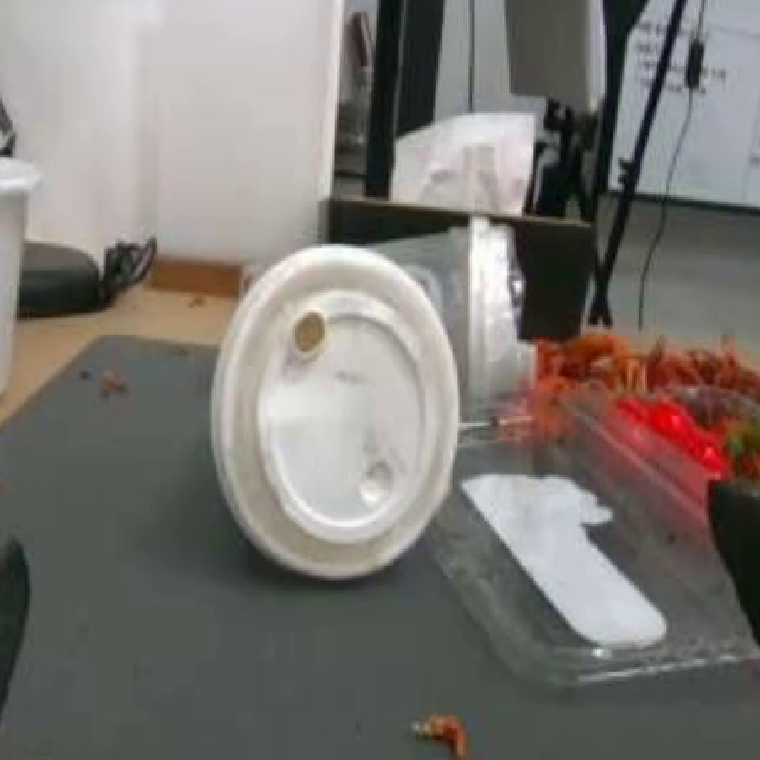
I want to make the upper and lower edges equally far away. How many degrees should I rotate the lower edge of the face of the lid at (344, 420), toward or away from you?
Turn it 3 deg toward me
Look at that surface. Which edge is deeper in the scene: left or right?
Right
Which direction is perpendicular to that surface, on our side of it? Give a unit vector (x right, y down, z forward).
x=0.30, y=0.02, z=-0.95
